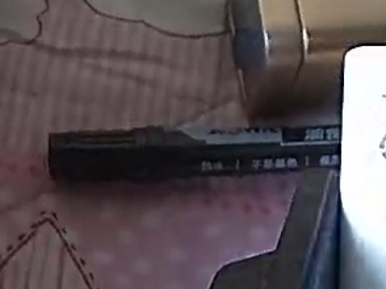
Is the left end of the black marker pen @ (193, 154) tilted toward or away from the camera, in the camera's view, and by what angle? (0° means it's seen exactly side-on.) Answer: 4° toward the camera
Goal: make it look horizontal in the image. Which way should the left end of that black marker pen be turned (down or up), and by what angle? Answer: turn it 3° up
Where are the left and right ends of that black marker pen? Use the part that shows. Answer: (47, 161) and (340, 143)
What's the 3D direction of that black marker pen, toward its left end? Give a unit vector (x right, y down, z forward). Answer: (-1.00, 0.07, -0.07)
